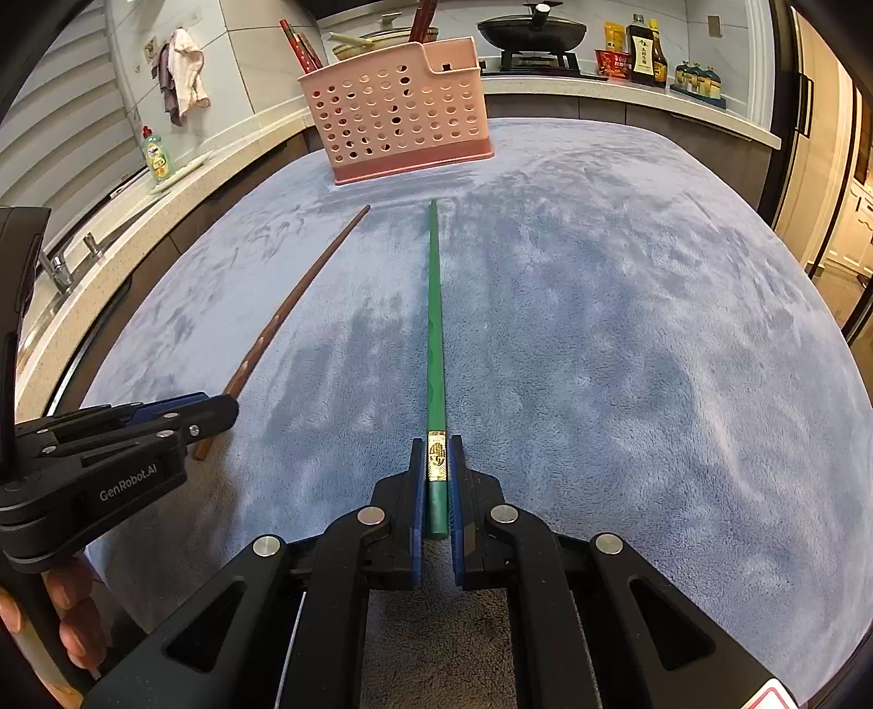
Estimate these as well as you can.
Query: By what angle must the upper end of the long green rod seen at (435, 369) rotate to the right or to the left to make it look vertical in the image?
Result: turn it 1° right
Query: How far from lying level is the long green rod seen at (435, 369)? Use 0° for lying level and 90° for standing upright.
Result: 1°
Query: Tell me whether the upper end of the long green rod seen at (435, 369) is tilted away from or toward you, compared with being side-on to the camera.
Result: away
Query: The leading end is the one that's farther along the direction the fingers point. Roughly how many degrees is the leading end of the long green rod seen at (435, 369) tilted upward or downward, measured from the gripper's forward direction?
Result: 36° up
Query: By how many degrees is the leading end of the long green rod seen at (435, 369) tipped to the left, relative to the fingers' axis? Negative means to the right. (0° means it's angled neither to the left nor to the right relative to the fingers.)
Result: 1
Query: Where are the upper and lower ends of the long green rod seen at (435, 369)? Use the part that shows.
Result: (433, 200) and (438, 537)
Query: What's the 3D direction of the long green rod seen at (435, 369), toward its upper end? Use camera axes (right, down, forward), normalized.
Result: x=-0.01, y=-0.75, z=0.66
